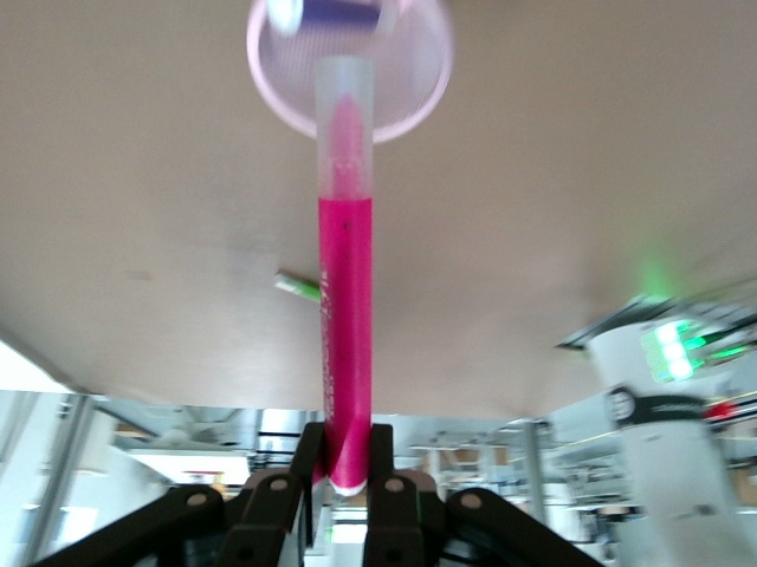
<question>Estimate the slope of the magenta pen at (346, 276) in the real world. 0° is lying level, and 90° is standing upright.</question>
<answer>42 deg.</answer>
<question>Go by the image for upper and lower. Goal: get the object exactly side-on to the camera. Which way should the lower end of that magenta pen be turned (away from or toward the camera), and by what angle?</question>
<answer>Turn it toward the camera by 23 deg.</answer>
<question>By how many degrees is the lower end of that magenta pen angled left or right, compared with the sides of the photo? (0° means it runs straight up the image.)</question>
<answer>Right by 1 deg.</answer>
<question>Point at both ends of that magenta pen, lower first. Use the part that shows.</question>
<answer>(350, 495) and (342, 53)</answer>
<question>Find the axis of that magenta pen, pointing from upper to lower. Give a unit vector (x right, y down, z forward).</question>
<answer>(-0.01, 0.94, 0.33)</answer>
